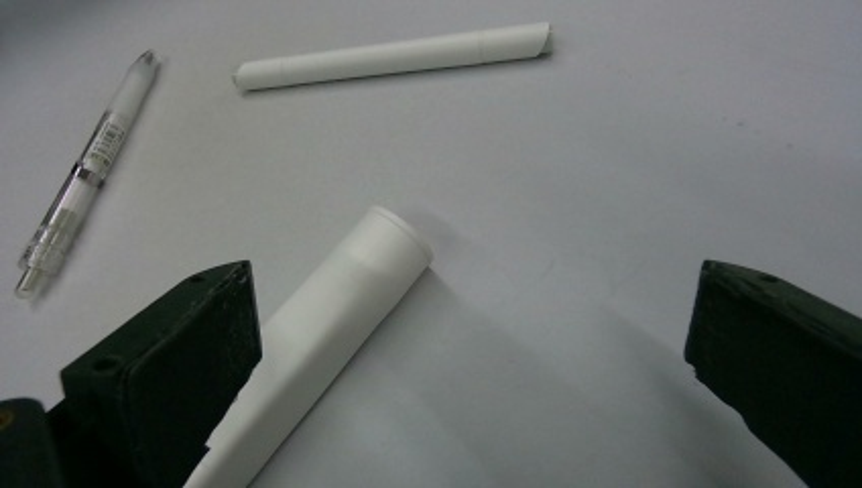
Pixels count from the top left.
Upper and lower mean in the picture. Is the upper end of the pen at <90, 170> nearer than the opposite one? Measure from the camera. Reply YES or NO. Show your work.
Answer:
Ends: upper <152, 52>; lower <22, 298>
Axis, lower to upper (right, down, forward): [0.00, -0.85, 0.52]
Result: NO
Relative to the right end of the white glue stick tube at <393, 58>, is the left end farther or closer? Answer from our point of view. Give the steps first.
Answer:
Ends: left <233, 78>; right <550, 40>
Axis, right to left (right, down, forward): [-0.97, 0.01, 0.24]
Result: farther
